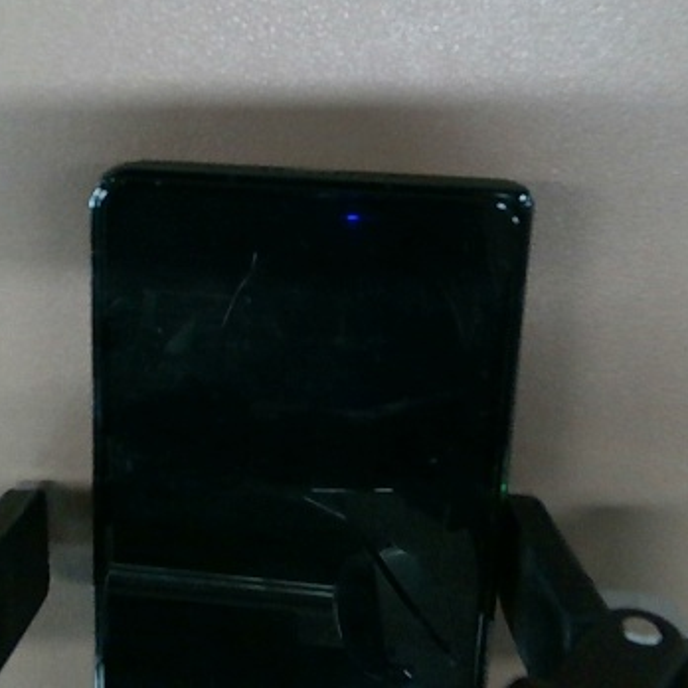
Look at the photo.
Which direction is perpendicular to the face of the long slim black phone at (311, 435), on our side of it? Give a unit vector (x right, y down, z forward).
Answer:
x=-0.04, y=0.33, z=-0.94
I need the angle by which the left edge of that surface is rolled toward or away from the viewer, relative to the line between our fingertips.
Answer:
4° away
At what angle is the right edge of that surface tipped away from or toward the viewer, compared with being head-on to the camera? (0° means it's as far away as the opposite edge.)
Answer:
5° toward
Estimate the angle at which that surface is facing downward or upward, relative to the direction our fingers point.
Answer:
5° down
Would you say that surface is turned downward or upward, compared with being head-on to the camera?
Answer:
down
